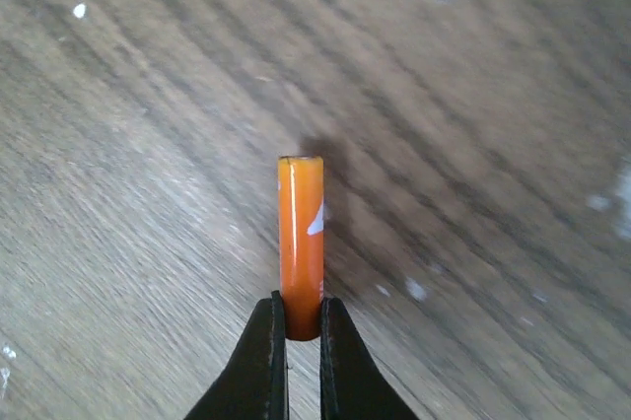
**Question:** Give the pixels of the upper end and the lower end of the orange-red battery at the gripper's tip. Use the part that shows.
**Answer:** [299, 157] and [302, 340]

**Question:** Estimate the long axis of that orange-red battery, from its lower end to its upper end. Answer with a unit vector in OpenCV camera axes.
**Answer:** (-0.01, -0.97, -0.25)

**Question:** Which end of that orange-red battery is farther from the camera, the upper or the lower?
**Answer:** The lower end.

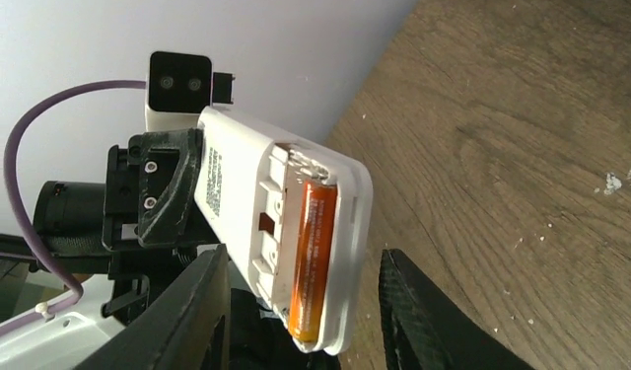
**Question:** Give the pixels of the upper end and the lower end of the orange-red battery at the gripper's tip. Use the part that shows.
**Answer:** [322, 181] and [301, 340]

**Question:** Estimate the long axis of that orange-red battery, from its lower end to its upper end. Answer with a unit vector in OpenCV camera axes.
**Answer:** (0.13, -0.95, -0.27)

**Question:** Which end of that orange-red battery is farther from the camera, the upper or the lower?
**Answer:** The lower end.

